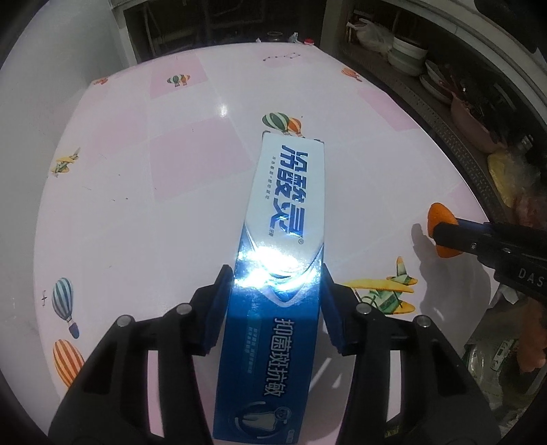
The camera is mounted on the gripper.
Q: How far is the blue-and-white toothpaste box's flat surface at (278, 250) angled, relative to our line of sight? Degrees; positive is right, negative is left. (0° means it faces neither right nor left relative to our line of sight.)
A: 6
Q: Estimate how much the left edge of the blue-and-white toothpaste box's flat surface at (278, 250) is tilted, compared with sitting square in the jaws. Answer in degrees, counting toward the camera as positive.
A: 4
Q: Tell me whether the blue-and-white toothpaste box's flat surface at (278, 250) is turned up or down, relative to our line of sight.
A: Up
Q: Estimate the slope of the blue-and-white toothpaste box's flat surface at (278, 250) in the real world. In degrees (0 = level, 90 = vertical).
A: 2°
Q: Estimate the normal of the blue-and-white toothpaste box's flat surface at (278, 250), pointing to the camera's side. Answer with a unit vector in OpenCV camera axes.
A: x=0.08, y=-0.41, z=-0.91
